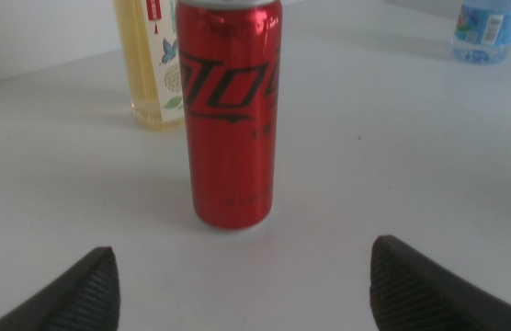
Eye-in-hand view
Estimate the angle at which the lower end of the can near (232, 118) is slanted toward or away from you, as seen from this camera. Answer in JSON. {"direction": "away", "degrees": 35}
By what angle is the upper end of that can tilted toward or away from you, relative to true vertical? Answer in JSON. {"direction": "toward", "degrees": 5}
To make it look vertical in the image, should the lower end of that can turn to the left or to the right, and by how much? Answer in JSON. {"turn": "right", "degrees": 1}
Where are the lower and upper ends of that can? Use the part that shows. (231, 229) and (233, 0)
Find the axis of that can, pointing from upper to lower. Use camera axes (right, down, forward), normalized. (-0.04, 0.78, 0.62)
